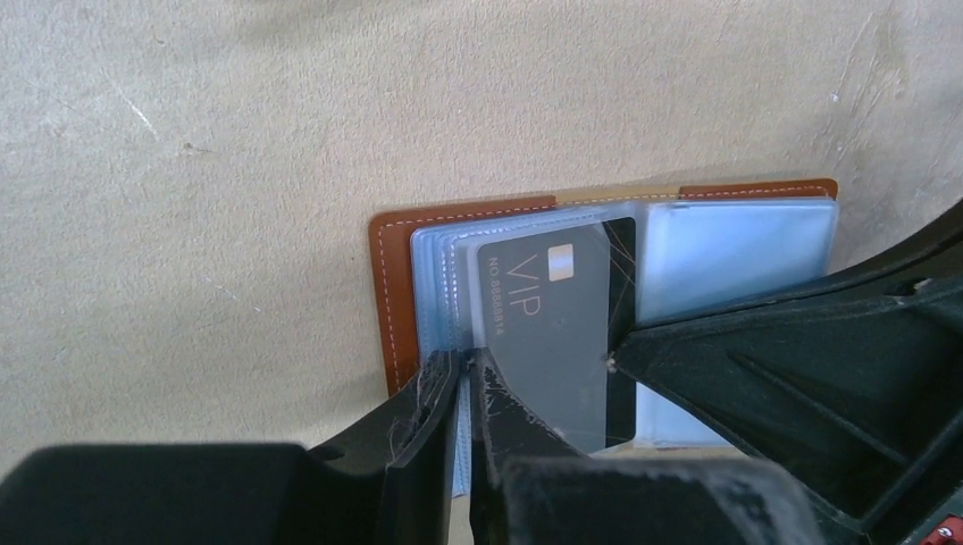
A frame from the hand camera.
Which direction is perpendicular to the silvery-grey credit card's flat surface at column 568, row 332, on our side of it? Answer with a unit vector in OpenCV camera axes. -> (0.27, 0.23, -0.93)
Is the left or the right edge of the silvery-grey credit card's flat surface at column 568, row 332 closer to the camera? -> Left.
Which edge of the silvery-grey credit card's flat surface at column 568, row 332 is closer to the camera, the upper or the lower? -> Upper.
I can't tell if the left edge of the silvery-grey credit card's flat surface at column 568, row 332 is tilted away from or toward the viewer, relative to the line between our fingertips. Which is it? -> Toward.
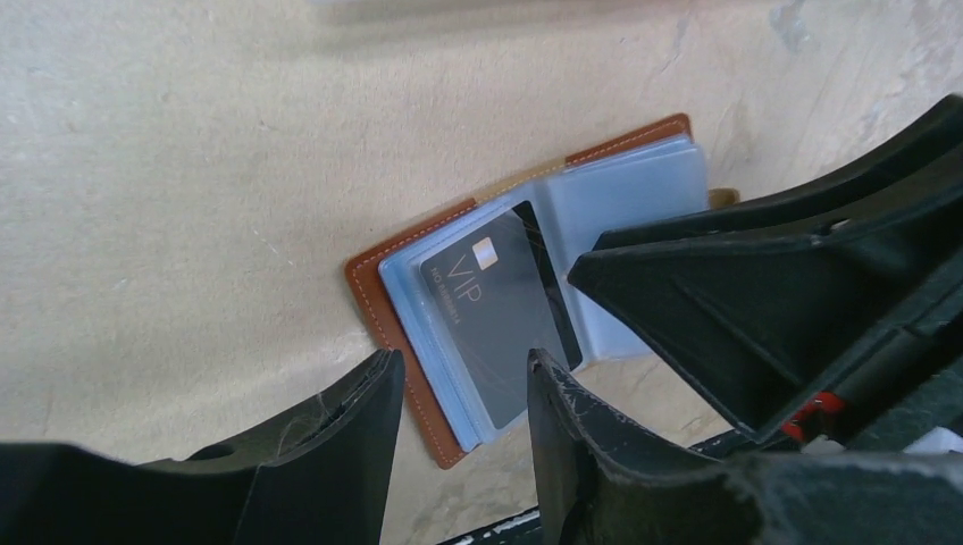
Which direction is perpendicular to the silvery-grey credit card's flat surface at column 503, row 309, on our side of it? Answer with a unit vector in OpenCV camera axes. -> (0.47, 0.20, -0.86)
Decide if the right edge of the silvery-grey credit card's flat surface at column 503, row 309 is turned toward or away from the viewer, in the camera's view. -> Away.
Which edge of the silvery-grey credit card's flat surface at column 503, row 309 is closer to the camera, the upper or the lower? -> Upper.
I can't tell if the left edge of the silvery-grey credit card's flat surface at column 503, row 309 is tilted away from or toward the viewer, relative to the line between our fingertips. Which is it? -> Toward.
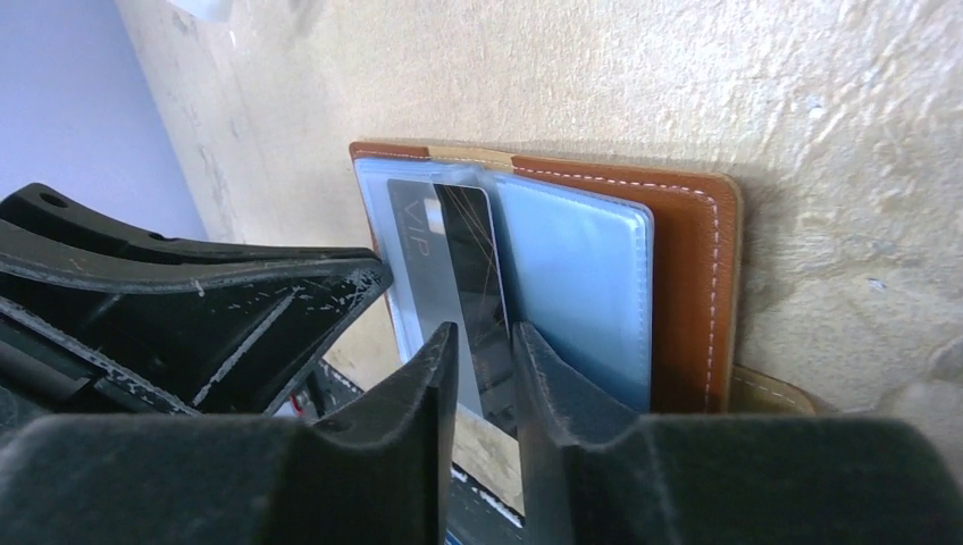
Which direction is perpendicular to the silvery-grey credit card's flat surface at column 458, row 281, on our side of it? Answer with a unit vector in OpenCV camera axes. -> (-0.74, 0.38, -0.56)
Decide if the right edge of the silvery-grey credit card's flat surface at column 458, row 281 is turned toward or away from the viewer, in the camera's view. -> Toward.
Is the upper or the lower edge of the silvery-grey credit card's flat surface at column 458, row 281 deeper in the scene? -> Lower.
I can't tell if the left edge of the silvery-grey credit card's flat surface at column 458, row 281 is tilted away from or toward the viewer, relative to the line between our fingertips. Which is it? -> Away.
